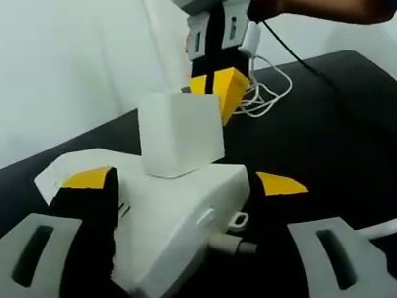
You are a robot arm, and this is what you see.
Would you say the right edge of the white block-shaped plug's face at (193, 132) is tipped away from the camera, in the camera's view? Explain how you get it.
Normal (right, down, forward): (0.76, 0.07, -0.65)
Result: yes

